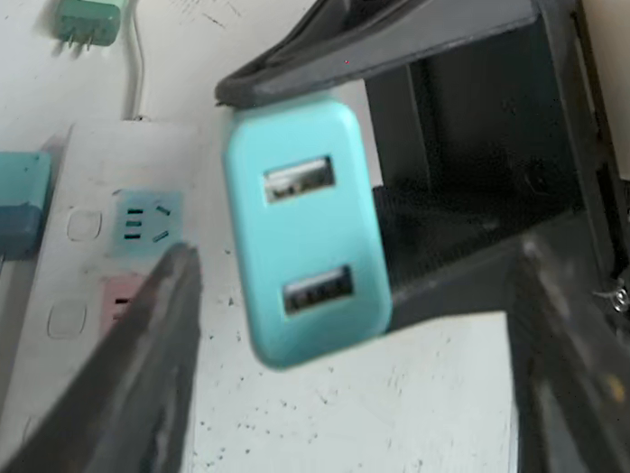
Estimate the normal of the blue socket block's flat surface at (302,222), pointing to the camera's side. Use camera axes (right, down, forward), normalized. [0.13, 0.25, -0.96]
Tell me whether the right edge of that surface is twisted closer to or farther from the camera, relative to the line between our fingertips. farther
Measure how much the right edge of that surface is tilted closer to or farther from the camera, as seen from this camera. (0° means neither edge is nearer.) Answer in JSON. {"direction": "farther", "degrees": 7}
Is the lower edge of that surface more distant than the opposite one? yes
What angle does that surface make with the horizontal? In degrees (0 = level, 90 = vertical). 42°
